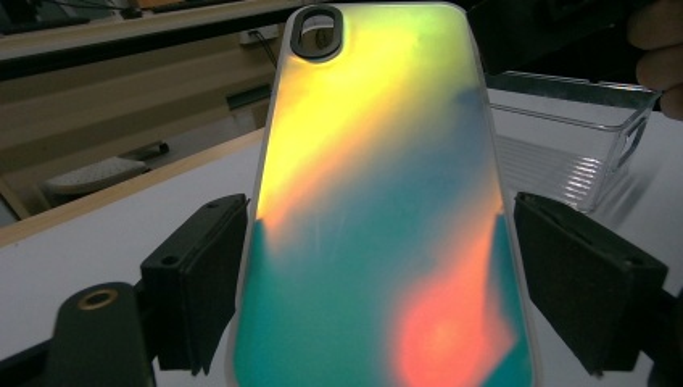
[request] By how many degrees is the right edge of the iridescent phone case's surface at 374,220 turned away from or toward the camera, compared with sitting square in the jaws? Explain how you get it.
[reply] Normal (right, down, forward): x=-0.02, y=-0.45, z=-0.89
Line between the fingertips: x=1.00, y=0.00, z=0.00
Result: toward by 1°
